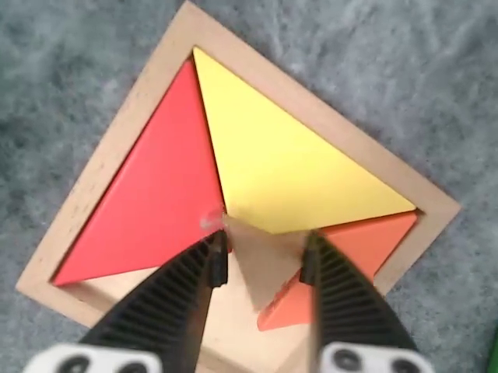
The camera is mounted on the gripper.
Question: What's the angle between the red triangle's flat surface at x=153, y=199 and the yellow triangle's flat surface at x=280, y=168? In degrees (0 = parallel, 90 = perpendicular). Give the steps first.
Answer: Normal (right, down, forward): x=0.02, y=0.27, z=-0.96
Other normal: x=0.03, y=0.28, z=-0.96
Result: 1°.

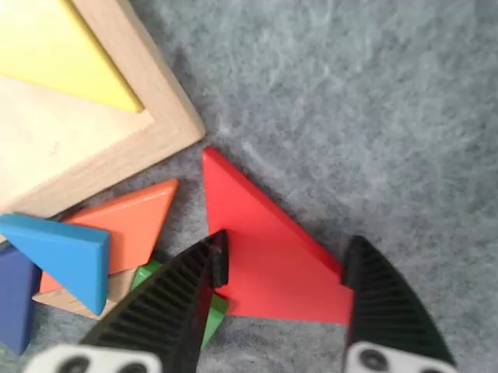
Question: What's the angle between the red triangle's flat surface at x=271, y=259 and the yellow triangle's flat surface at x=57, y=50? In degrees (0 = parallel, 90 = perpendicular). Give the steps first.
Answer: Normal (right, down, forward): x=-0.11, y=0.50, z=-0.86
Other normal: x=-0.02, y=0.46, z=-0.89
Result: 6°.

